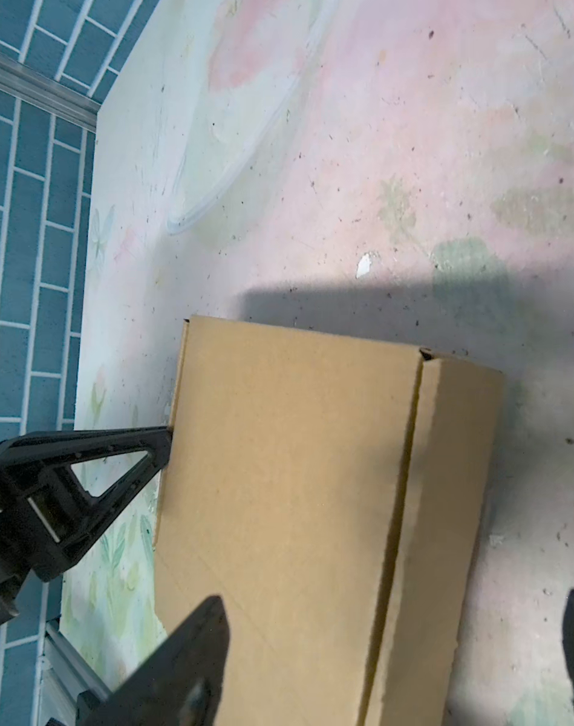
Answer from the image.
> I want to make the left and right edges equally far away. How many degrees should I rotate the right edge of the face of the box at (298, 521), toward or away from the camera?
turn it away from the camera by 56°
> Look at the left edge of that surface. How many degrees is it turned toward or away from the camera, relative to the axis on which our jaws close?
away from the camera by 44°
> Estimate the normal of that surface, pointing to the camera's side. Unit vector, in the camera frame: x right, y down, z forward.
x=-0.84, y=-0.13, z=-0.52
